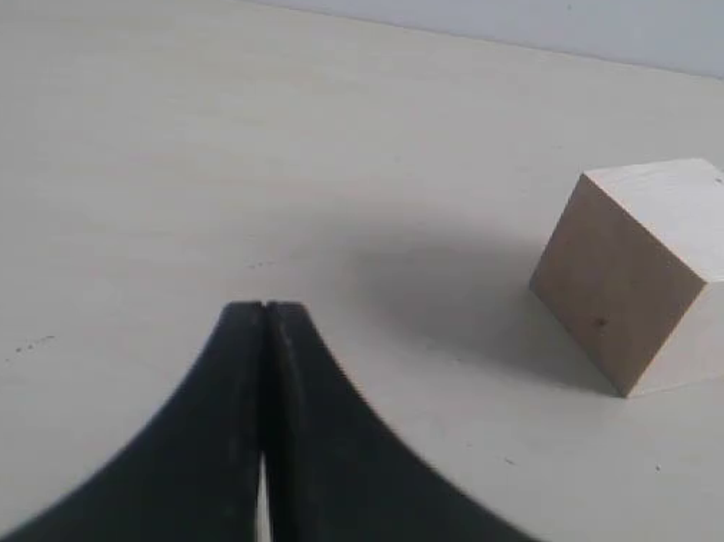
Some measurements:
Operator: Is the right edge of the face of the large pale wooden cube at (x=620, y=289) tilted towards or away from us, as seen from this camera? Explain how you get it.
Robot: Normal (right, down, forward): [-0.90, 0.19, -0.40]
Result: Towards
